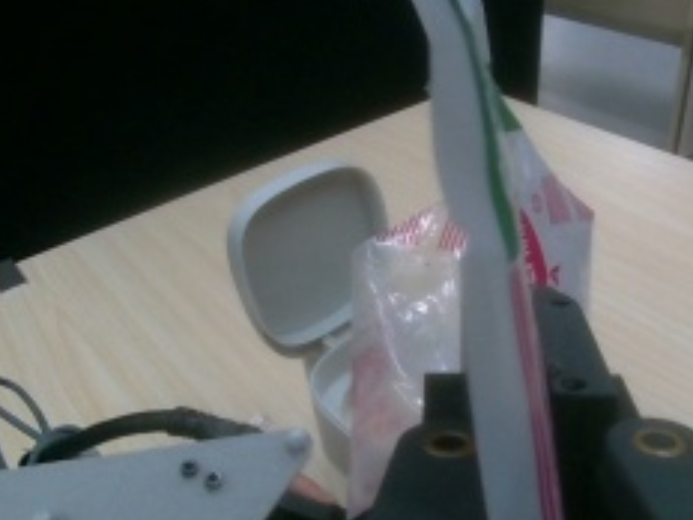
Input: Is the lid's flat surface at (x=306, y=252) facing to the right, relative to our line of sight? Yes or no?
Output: Yes
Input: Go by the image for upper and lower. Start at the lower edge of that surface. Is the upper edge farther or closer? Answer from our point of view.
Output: Closer
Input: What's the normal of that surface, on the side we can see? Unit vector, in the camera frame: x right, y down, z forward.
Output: (0.63, 0.38, -0.68)
